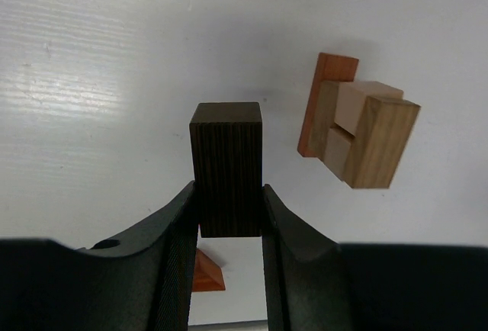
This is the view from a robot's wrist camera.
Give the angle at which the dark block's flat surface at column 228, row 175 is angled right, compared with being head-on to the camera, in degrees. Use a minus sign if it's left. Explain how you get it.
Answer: Normal (right, down, forward): [0.07, 0.44, -0.89]
Result: 2
